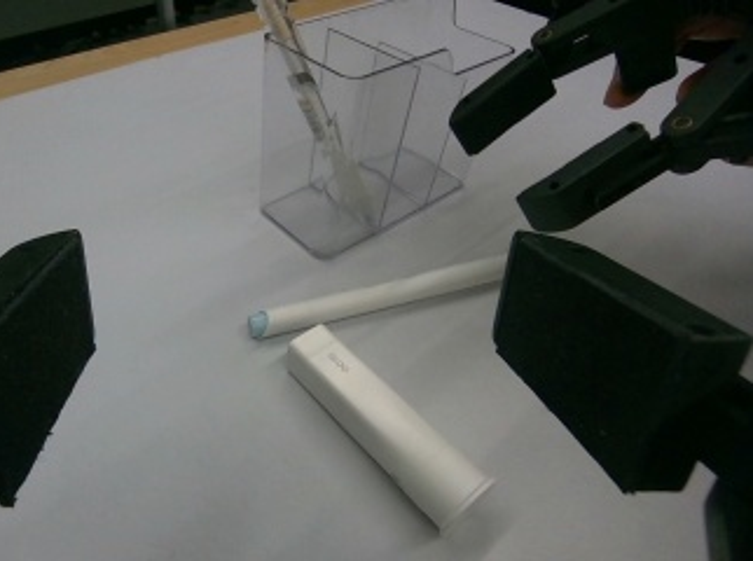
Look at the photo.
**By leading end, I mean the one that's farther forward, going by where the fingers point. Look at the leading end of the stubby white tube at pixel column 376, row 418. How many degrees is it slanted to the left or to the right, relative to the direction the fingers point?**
left by 38 degrees

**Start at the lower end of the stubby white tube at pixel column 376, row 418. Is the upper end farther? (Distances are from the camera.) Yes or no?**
yes

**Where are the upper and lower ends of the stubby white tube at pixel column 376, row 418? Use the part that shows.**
column 299, row 336 and column 465, row 512

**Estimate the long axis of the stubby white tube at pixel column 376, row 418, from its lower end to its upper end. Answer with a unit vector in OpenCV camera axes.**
(-0.68, -0.59, 0.43)

